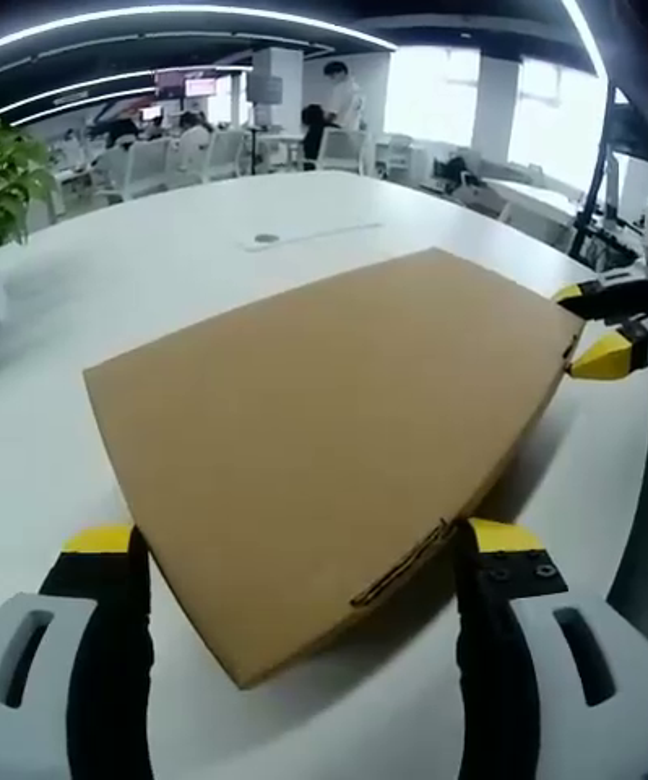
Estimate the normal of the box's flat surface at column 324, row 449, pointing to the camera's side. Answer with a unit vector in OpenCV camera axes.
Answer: [0.05, -0.74, -0.67]
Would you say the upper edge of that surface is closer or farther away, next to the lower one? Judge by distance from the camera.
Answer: Farther away
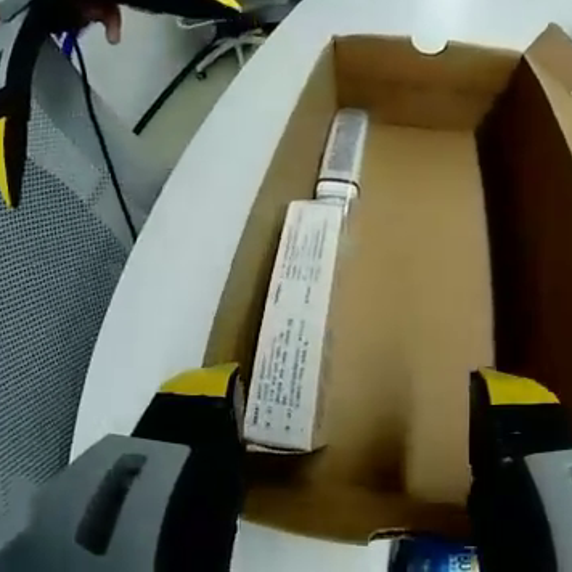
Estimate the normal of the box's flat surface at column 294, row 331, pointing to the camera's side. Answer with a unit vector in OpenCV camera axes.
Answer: [-0.18, -0.41, -0.89]
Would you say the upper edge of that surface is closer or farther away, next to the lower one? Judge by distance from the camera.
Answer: Farther away
